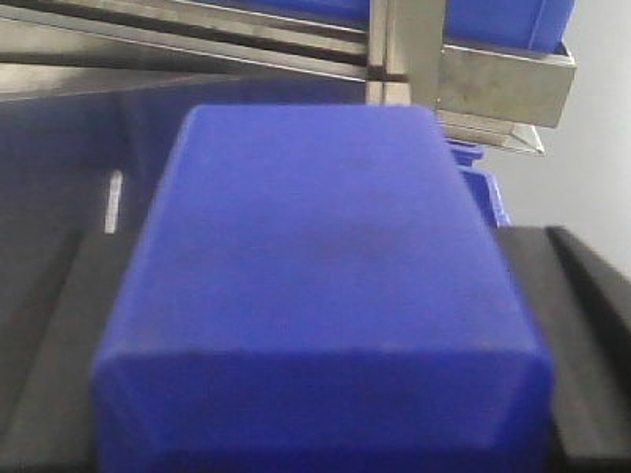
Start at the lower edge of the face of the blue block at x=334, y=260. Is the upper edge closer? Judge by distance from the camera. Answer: No
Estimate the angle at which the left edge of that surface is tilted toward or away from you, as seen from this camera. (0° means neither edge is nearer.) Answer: 2 degrees away
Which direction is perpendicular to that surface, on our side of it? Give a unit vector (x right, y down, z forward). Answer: x=-0.03, y=-0.82, z=-0.57
